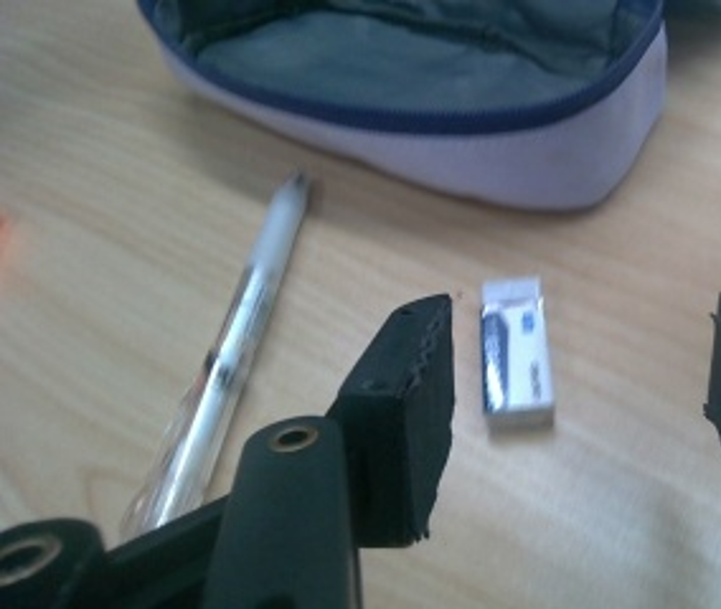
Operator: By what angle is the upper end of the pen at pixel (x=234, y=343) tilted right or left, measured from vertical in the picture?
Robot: right by 22 degrees
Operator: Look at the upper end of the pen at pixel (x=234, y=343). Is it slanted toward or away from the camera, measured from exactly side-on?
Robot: away
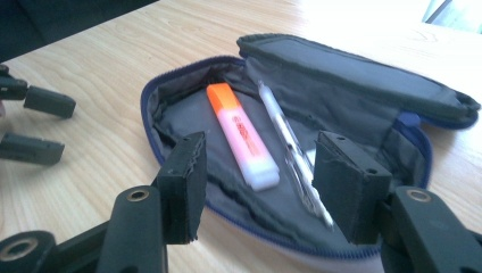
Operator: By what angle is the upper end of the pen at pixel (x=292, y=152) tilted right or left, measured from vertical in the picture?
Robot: left by 23 degrees
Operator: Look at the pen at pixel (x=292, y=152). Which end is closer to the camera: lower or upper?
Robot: lower
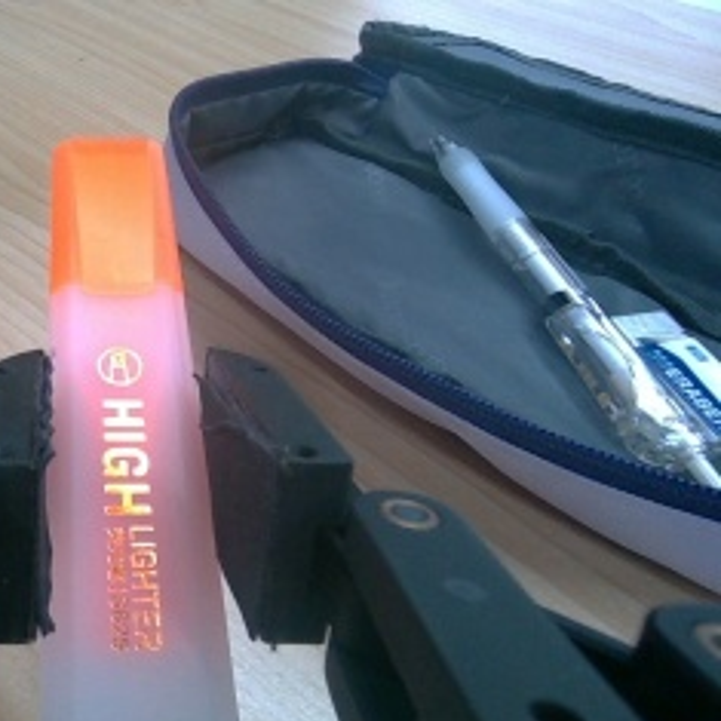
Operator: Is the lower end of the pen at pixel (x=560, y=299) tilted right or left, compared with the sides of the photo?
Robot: right
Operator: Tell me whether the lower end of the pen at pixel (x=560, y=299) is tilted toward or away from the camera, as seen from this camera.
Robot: toward
